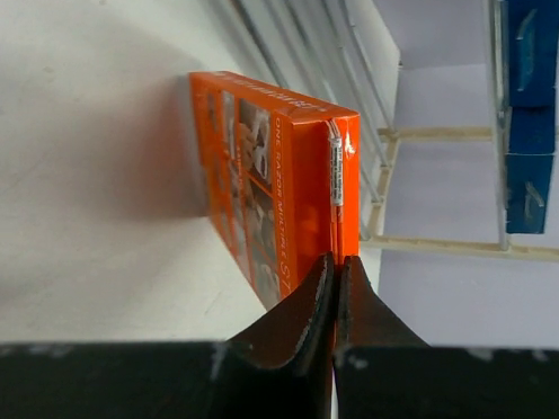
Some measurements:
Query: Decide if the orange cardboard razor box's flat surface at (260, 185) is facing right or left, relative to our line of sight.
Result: left
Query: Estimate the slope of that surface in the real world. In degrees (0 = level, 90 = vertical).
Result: 50°
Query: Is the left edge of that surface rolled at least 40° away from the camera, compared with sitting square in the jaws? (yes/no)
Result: yes
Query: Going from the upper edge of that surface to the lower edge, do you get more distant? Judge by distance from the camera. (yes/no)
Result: yes
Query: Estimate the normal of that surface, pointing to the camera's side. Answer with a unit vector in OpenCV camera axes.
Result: x=-0.94, y=0.15, z=-0.30
